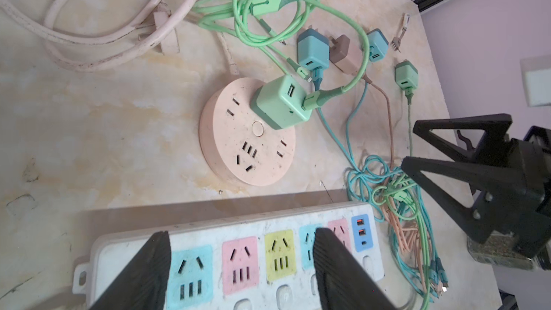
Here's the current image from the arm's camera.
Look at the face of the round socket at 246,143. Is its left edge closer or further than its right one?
closer
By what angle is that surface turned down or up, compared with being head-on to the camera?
up by 12°
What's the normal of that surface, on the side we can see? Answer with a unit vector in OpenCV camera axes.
(0.65, -0.14, -0.74)
